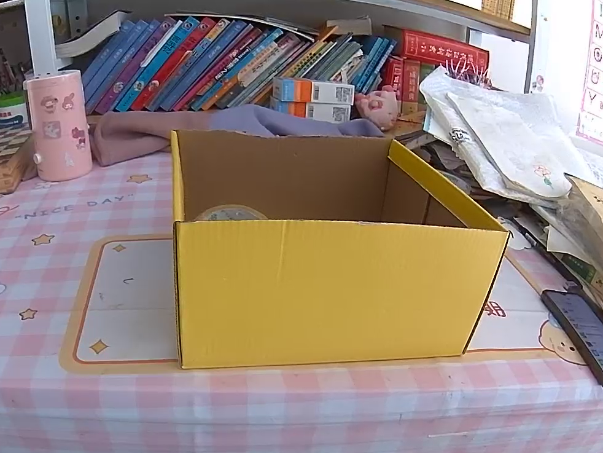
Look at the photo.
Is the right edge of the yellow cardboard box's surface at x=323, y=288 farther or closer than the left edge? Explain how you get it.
Normal (right, down, forward): (0.24, 0.46, -0.85)
Result: Farther.
